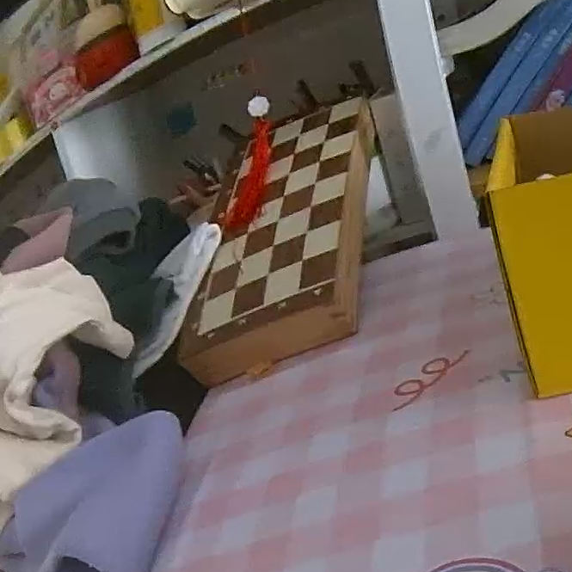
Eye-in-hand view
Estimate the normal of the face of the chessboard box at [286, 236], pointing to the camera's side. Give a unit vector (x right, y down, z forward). x=-0.48, y=-0.61, z=-0.63
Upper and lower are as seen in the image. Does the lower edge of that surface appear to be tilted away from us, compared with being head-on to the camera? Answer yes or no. no
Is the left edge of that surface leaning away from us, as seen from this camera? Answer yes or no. yes
